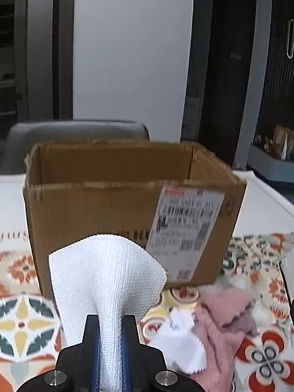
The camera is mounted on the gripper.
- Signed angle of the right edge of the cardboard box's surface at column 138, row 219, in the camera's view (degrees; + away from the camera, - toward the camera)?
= 16
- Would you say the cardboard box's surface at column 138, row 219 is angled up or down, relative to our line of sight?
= Down.
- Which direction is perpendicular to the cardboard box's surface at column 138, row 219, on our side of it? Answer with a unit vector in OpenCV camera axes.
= x=0.26, y=0.47, z=-0.85
